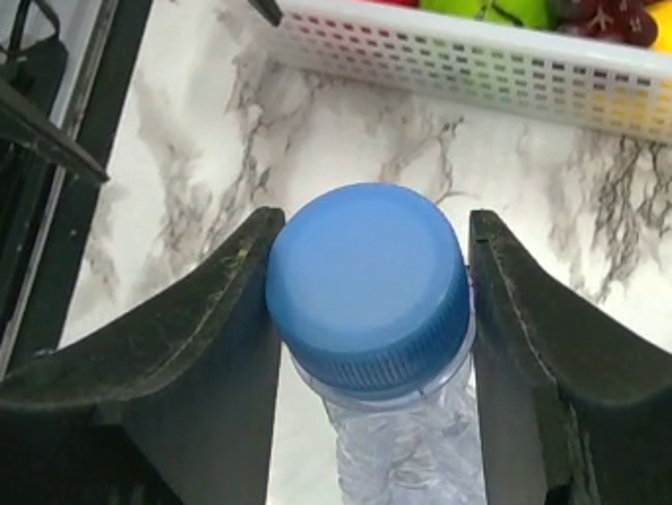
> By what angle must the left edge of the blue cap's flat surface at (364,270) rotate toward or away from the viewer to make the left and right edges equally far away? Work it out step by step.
Normal (right, down, forward): (-0.16, -0.53, -0.83)
Result: Turn it 9 degrees toward the viewer
